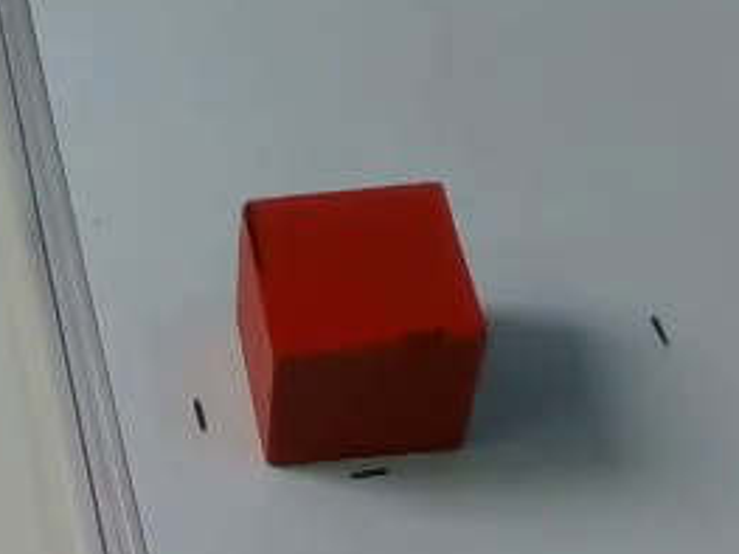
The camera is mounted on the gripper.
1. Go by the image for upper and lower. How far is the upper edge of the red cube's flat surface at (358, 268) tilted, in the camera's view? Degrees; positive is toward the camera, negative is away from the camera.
-39
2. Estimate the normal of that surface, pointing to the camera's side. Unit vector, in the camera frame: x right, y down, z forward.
(0.06, -0.62, -0.78)
